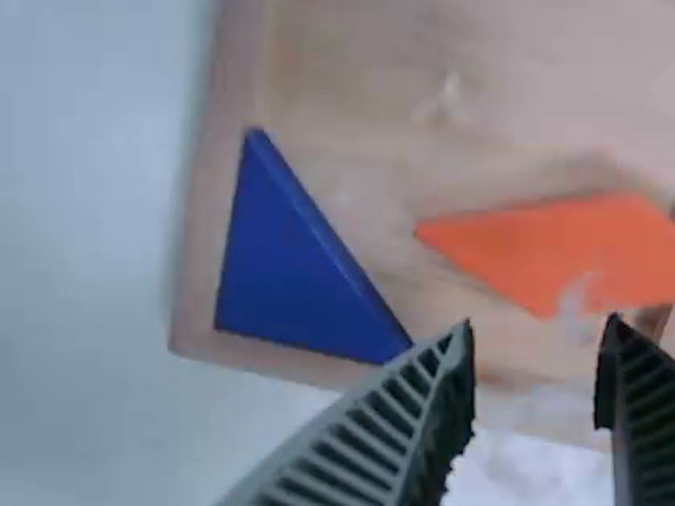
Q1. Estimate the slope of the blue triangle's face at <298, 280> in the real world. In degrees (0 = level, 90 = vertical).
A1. 1 degree.

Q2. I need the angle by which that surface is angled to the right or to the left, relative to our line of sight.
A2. 19 degrees left.

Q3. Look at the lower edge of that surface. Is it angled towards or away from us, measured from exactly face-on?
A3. Away.

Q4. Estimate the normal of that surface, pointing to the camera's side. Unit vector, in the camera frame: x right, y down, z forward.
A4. (-0.26, 0.30, -0.92)

